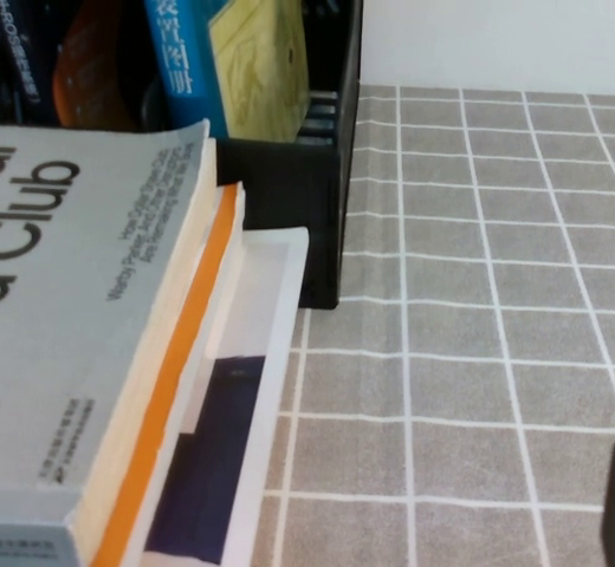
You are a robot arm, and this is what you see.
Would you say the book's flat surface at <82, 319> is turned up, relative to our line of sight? yes
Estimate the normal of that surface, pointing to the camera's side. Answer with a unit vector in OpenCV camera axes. (-0.04, -0.76, -0.65)
